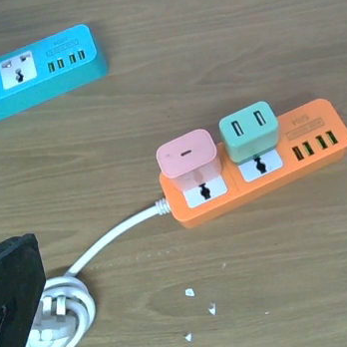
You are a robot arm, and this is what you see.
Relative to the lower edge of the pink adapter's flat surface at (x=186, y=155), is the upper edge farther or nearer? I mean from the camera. Farther.
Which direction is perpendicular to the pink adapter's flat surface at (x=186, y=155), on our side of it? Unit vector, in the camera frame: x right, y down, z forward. (-0.23, -0.24, -0.94)
